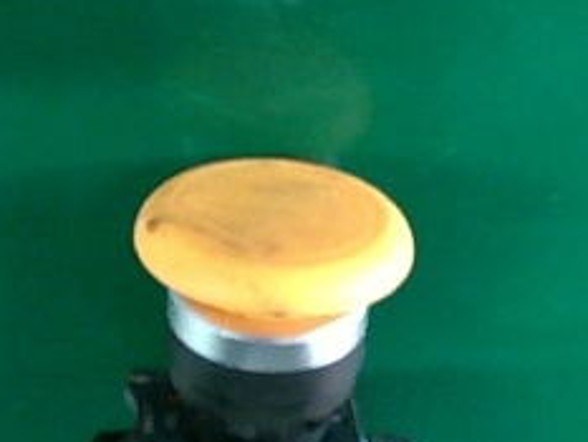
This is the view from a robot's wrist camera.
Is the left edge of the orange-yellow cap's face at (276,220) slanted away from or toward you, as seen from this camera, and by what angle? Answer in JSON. {"direction": "toward", "degrees": 4}
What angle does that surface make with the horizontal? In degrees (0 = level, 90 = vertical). 80 deg.
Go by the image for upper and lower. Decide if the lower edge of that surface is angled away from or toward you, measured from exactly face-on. Toward.
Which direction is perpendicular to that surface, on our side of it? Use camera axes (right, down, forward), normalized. [0.05, -0.84, -0.55]
